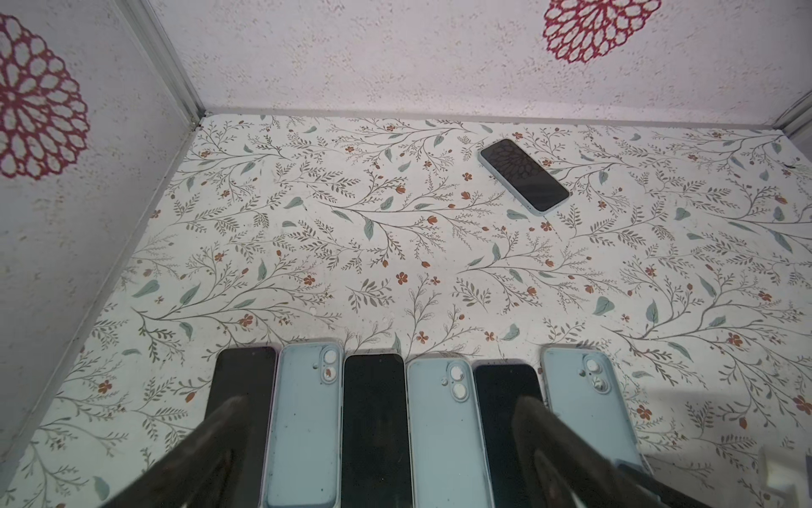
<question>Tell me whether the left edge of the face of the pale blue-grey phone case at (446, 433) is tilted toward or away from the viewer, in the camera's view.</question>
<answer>toward the viewer</answer>
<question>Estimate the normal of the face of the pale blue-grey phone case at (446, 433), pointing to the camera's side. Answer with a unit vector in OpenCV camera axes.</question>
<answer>x=0.07, y=-0.52, z=-0.85</answer>
